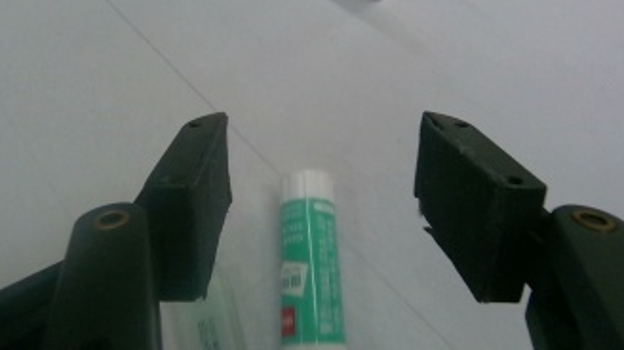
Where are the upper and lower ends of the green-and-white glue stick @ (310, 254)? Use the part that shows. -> (306, 170) and (316, 349)
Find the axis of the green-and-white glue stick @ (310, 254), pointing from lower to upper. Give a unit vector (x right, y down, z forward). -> x=-0.05, y=-0.91, z=0.41
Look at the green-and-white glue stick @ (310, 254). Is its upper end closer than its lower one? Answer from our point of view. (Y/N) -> N
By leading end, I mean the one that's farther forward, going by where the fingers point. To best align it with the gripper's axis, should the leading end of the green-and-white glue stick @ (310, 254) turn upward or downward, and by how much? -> turn it 40 degrees down
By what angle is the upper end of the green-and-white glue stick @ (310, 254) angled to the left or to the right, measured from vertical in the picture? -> 3 degrees left
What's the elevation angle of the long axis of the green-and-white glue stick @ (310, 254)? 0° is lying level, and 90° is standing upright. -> 1 degree
